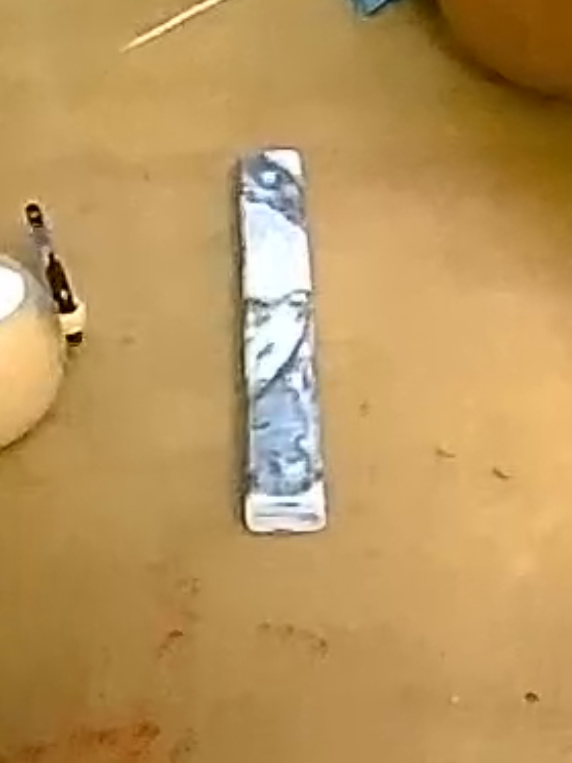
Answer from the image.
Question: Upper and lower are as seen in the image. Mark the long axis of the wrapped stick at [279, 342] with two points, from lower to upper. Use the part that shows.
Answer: [286, 534] and [266, 150]

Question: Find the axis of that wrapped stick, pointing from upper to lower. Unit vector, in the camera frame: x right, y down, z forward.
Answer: x=0.02, y=0.70, z=-0.71

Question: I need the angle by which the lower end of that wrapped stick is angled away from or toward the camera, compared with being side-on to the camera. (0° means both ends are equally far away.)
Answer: Toward by 48°

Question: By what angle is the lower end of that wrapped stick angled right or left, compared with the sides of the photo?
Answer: Right by 3°

